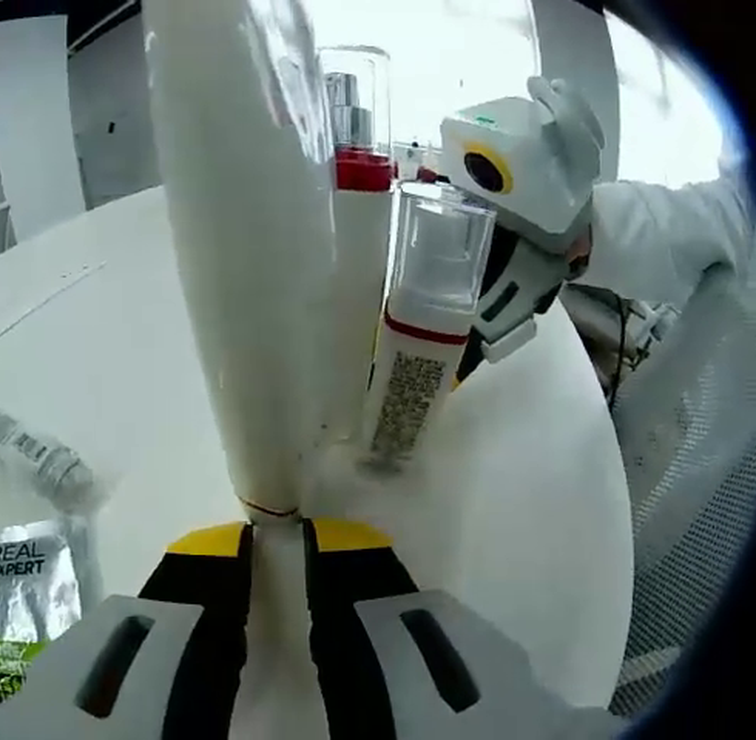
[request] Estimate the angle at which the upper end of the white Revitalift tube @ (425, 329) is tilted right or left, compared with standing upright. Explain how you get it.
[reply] Ends: upper (455, 188); lower (377, 465)
Axis, lower to upper (right, down, forward): [0.21, -0.79, -0.57]
Up: [0.17, -0.76, -0.62]
Result: 1° right
